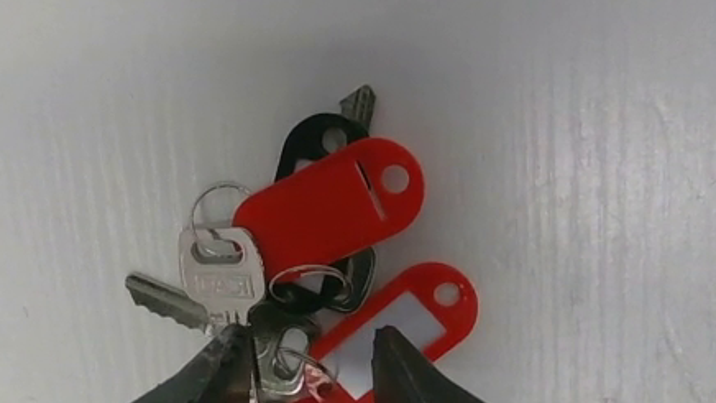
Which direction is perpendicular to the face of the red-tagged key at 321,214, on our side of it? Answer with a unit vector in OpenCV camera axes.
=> [-0.22, 0.12, -0.97]
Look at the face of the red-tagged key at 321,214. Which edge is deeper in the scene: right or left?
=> The left edge
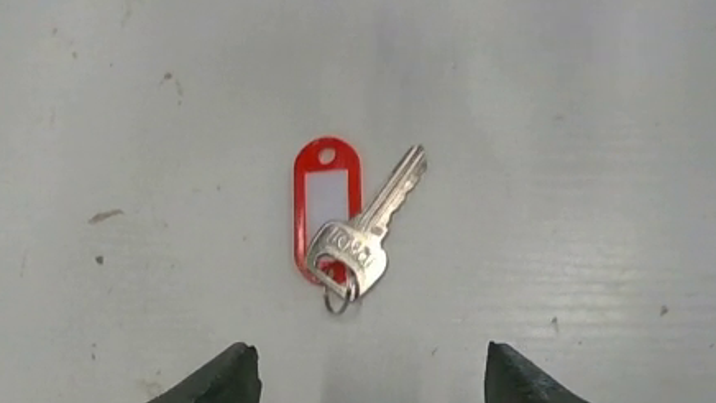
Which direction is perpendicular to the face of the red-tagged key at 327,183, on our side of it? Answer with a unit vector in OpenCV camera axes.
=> [-0.31, -0.27, -0.91]
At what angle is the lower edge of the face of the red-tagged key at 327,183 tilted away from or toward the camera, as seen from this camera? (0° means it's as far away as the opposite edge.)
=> 19 degrees toward the camera
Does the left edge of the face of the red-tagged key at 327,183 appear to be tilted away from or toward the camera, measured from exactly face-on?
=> Away from the camera
